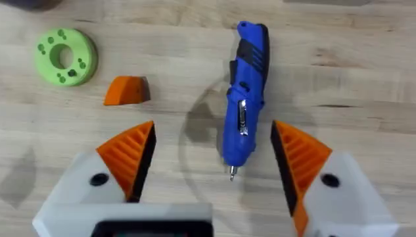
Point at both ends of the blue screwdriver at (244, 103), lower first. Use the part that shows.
(233, 180) and (256, 22)
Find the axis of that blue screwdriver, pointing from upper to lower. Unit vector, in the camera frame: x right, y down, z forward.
x=-0.14, y=0.99, z=0.05
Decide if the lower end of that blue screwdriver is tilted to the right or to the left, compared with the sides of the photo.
left
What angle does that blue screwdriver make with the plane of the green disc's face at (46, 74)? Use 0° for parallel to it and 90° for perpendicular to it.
3°
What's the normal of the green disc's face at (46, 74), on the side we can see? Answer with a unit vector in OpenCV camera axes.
x=-0.06, y=0.09, z=-0.99
